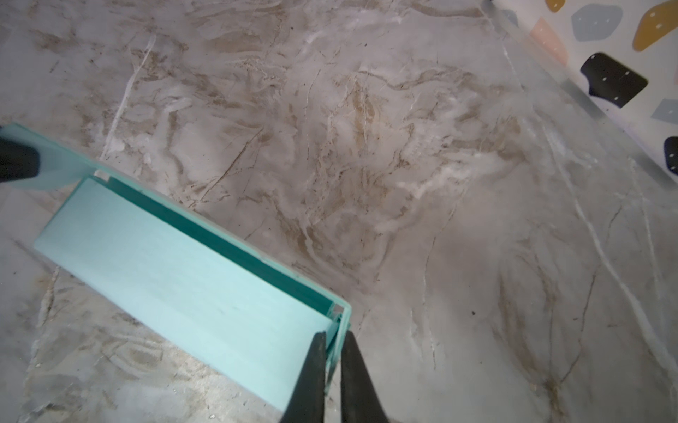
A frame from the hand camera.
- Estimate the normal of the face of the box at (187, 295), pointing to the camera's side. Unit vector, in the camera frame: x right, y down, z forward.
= x=-0.01, y=-0.22, z=-0.98
